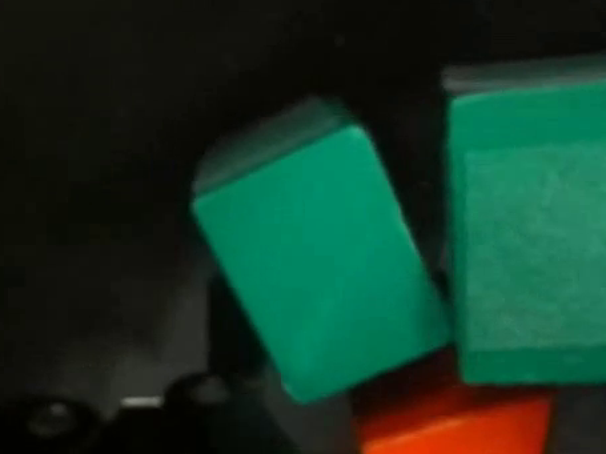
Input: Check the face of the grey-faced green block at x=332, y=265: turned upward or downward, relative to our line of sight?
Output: downward
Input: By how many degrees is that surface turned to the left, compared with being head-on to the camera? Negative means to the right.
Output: -2
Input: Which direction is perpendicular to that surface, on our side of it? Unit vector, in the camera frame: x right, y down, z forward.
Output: (0.01, 0.18, -0.98)
